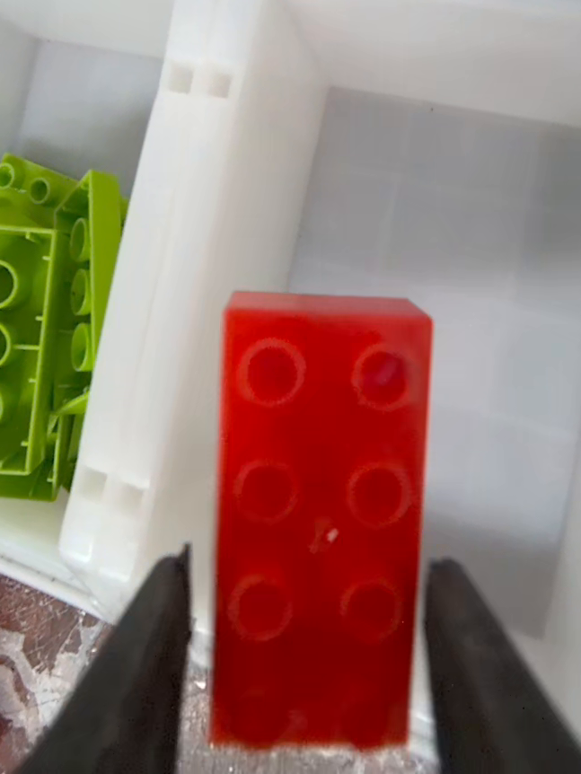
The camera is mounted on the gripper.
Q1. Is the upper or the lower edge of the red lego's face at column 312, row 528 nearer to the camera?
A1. upper

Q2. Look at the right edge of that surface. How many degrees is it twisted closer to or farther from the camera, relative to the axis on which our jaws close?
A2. 0°

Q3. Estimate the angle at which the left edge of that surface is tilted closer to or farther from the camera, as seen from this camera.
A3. closer by 2°

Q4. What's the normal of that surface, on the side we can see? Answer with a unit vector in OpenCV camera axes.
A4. x=-0.01, y=0.26, z=-0.97

